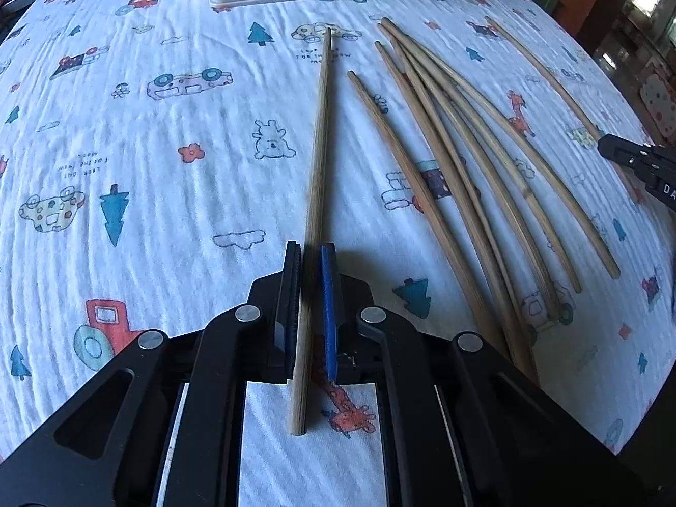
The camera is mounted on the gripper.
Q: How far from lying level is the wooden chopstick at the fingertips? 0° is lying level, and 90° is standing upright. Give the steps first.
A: Ends: upper [328, 29]; lower [295, 435]
Axis, lower to upper (right, down, forward): x=0.04, y=-0.95, z=0.32
Up: x=0.15, y=-0.30, z=-0.94
Result: 0°
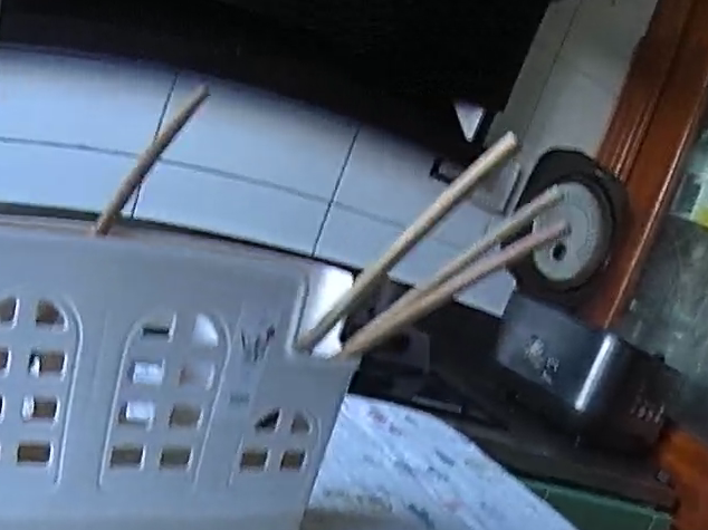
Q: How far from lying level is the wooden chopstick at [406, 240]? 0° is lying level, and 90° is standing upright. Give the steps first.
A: Ends: left [301, 352]; right [516, 137]
Axis, right to left (right, down, forward): x=-0.64, y=0.73, z=0.25
Up: x=0.31, y=-0.95, z=-0.04
Result: 64°
